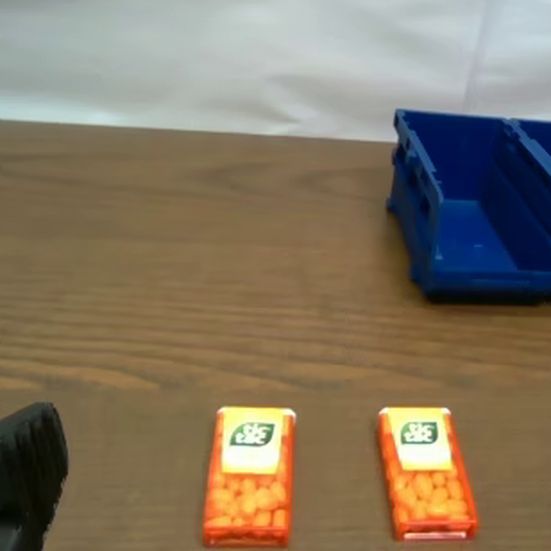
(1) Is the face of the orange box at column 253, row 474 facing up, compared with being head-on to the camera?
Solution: yes
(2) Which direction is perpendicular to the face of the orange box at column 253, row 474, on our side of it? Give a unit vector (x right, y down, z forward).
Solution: x=0.02, y=-0.78, z=-0.63
